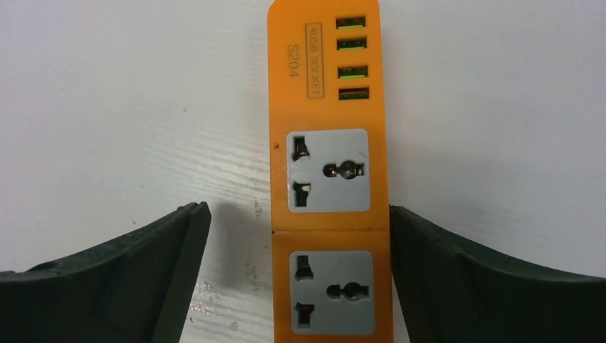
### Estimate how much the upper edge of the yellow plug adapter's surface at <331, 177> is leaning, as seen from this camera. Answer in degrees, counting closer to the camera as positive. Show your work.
Normal (right, down, forward): (-0.09, -0.05, -0.99)
Result: -2

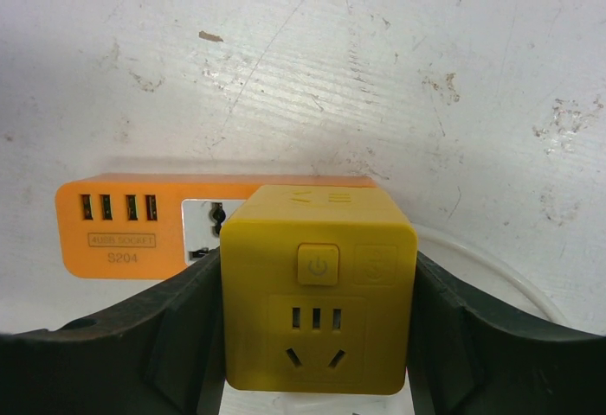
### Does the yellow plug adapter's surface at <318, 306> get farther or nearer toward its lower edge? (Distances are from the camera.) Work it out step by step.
Normal (right, down, forward): (-0.06, 0.14, -0.99)
Result: Farther

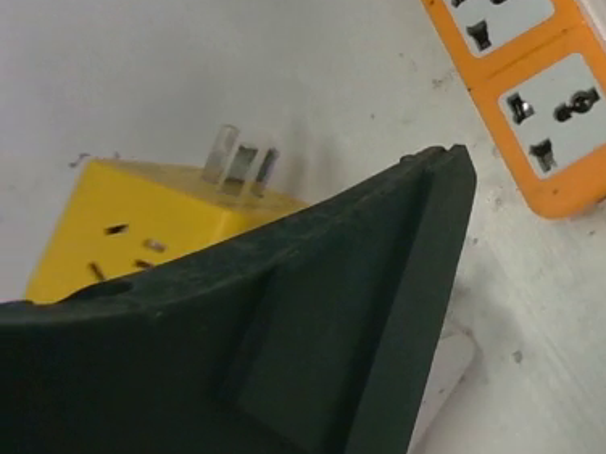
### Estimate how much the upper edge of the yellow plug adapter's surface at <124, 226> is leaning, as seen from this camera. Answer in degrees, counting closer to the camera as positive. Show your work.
Normal (right, down, forward): (-0.54, -0.03, -0.84)
Result: -4

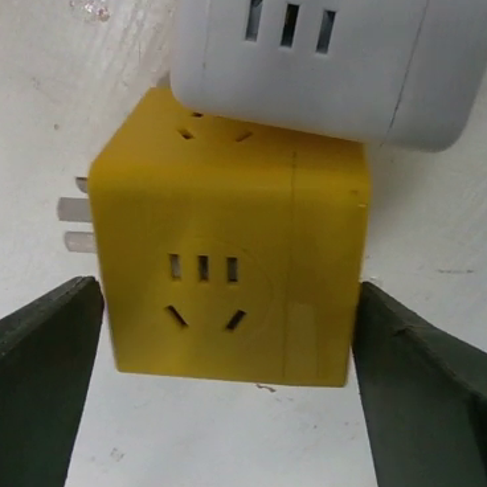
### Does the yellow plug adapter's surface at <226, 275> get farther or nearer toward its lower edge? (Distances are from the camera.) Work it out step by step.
Normal (right, down, forward): (-0.07, 0.54, -0.84)
Result: Farther

